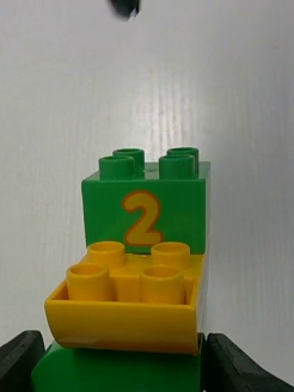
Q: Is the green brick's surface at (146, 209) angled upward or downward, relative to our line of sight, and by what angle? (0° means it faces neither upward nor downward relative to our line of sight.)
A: Down by 12°
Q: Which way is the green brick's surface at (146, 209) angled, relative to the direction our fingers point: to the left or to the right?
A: Left
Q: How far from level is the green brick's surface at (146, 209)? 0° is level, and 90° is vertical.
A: 29°
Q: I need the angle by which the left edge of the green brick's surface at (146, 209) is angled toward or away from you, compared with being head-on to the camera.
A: Away by 9°
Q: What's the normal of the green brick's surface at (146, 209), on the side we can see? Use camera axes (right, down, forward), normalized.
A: x=-0.15, y=0.18, z=-0.97
